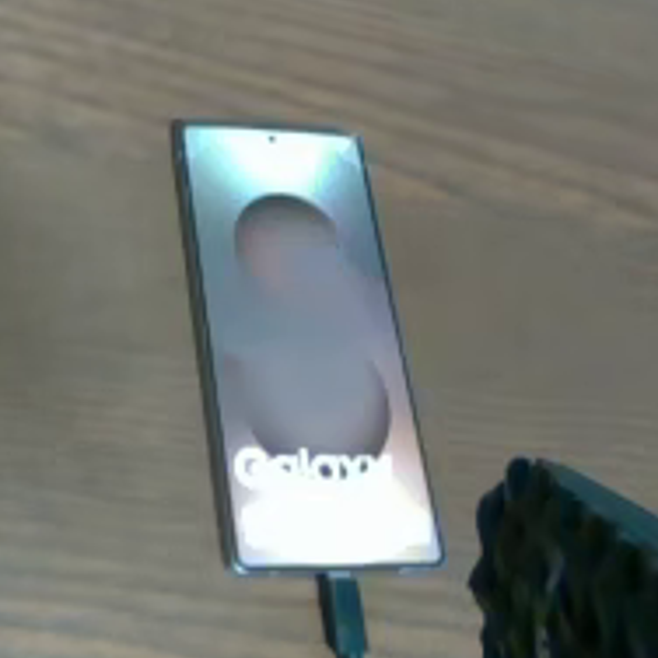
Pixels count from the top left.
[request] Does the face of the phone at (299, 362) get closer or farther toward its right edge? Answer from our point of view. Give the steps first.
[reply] Normal (right, down, forward): [0.48, -0.28, -0.83]
Result: farther
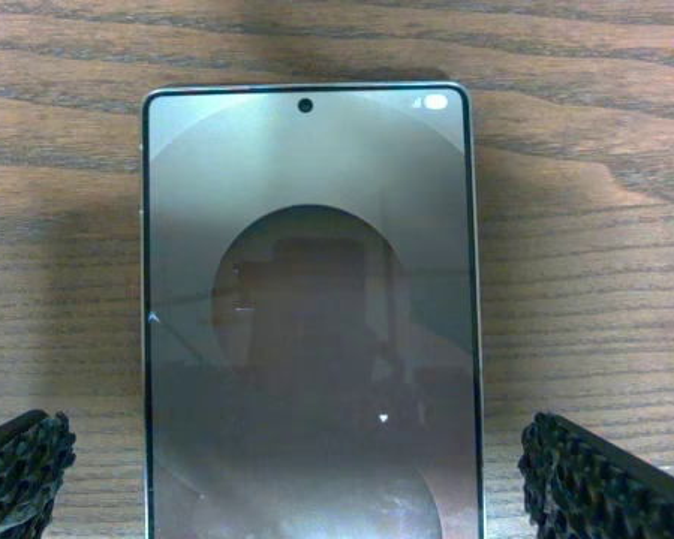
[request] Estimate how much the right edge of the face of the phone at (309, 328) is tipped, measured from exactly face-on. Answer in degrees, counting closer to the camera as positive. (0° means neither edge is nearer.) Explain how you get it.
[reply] Normal (right, down, forward): [0.11, -0.01, -0.99]
Result: -3
